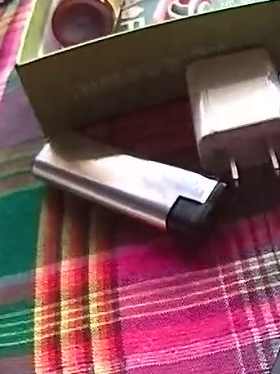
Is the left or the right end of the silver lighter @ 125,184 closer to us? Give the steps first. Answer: Ends: right 217,214; left 36,152
Axis, left to right (right, down, forward): [0.78, 0.25, -0.57]
Result: Right.
